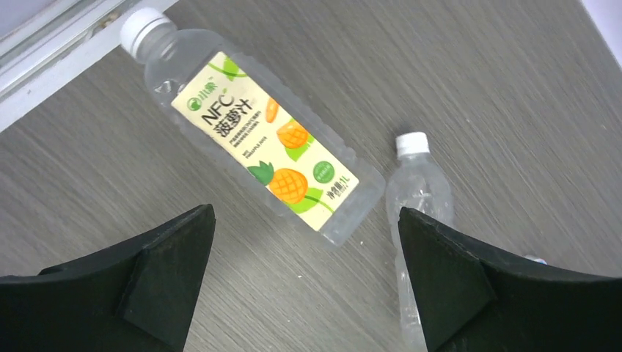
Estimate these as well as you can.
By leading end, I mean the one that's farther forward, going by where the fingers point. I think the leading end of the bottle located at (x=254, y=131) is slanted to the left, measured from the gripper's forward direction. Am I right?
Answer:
yes
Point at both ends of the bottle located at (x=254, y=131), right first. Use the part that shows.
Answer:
(x=357, y=226) and (x=130, y=16)
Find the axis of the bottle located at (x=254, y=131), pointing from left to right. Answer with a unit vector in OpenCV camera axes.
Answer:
x=0.73, y=0.67, z=0.13
